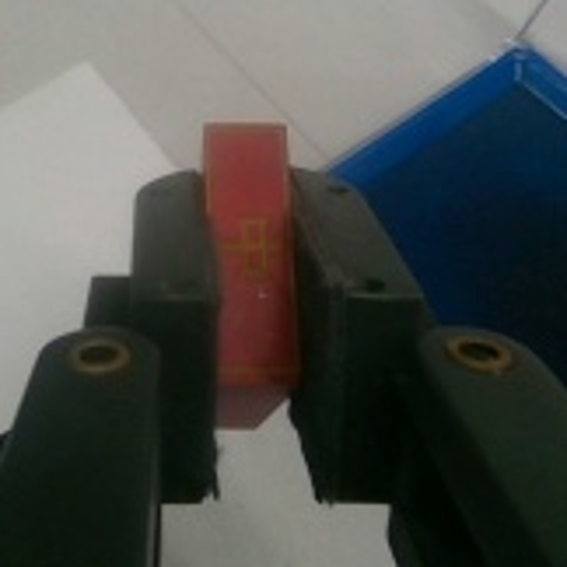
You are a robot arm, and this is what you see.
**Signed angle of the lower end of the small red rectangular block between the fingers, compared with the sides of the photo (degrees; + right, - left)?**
5

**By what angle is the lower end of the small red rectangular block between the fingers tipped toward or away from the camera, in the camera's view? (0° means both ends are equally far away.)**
22 deg toward the camera

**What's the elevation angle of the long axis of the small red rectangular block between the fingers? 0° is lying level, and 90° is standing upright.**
3 deg

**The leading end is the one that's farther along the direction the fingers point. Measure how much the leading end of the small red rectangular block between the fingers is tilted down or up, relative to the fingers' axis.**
45 deg up

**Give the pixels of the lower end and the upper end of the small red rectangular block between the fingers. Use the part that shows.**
(265, 425) and (240, 123)

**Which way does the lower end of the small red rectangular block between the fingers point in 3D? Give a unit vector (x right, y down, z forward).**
(0.09, 0.93, -0.34)

